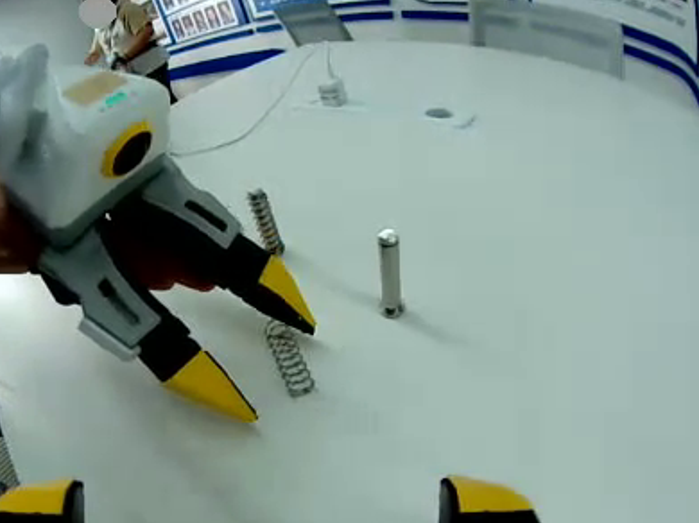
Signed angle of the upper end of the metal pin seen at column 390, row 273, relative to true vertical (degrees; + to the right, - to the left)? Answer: 0
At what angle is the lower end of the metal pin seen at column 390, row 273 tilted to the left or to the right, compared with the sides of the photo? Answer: To the right by 3 deg
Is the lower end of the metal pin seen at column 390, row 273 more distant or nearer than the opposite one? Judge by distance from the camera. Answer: More distant
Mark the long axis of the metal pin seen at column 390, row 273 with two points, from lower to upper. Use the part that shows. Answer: column 392, row 317 and column 387, row 229
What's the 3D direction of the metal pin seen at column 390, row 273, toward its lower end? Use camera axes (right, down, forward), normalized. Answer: x=0.12, y=0.74, z=0.66
